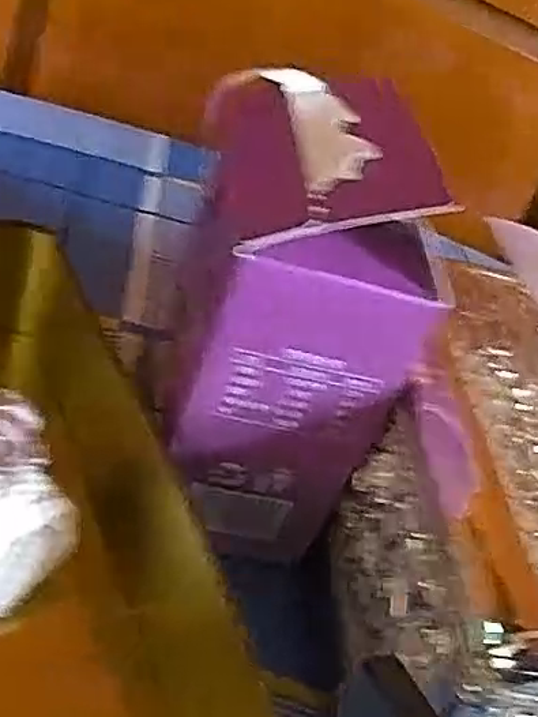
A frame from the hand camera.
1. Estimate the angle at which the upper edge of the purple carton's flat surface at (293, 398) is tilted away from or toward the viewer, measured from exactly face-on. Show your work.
Normal (right, down, forward): (0.09, 0.63, -0.77)
Result: 42° toward
